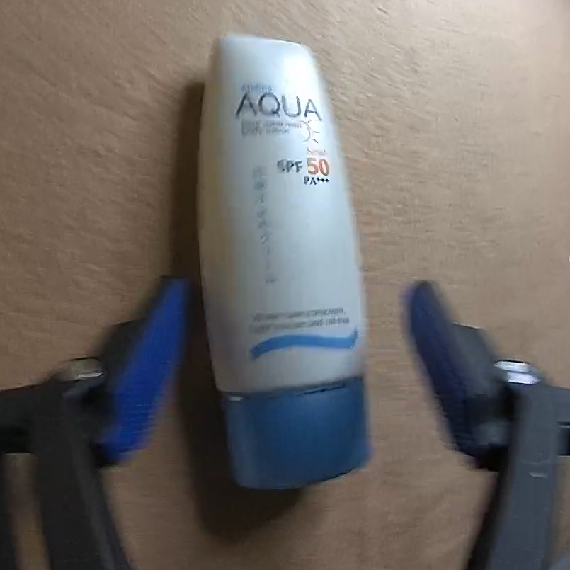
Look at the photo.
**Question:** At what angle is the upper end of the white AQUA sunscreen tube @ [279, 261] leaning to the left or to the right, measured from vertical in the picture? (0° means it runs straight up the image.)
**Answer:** left by 6°

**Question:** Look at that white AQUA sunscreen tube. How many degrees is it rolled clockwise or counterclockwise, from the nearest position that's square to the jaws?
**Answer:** CCW by 8°

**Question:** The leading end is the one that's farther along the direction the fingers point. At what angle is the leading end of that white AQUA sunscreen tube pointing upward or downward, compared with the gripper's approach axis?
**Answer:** up by 57°

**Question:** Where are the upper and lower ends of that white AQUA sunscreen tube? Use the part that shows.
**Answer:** [257, 33] and [306, 485]

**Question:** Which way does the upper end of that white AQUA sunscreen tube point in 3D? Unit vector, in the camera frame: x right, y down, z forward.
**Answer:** (-0.11, -0.99, 0.05)

